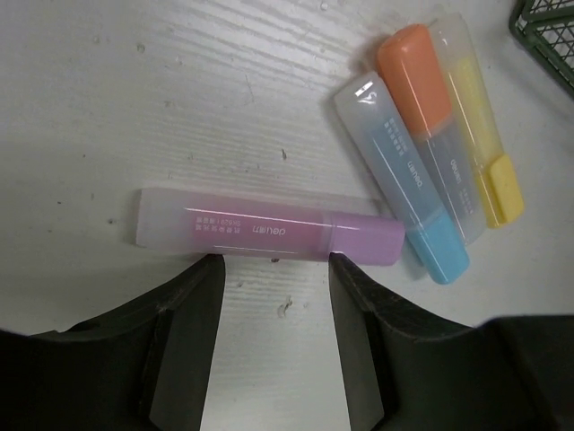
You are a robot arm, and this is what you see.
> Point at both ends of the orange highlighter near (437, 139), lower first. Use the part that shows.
(477, 241) and (395, 33)
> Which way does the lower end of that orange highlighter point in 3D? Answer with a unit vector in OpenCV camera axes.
(0.53, 0.72, 0.46)
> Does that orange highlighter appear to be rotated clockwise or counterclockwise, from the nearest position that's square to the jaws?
CCW
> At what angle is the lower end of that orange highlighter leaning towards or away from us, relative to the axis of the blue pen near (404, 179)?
5 deg away
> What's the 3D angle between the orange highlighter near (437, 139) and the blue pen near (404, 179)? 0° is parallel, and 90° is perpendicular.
6 deg
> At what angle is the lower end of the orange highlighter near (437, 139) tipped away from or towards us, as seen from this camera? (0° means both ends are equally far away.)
31 deg away
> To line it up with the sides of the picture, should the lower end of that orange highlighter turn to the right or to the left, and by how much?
turn it 21 deg left
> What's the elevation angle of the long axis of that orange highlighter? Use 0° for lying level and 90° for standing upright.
1 deg
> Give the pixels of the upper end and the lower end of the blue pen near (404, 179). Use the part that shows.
(351, 82) and (458, 279)
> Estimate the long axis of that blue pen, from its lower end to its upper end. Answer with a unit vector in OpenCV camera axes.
(-0.55, -0.75, -0.37)
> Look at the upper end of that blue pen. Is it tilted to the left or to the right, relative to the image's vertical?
left
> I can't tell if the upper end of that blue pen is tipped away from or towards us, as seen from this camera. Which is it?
towards
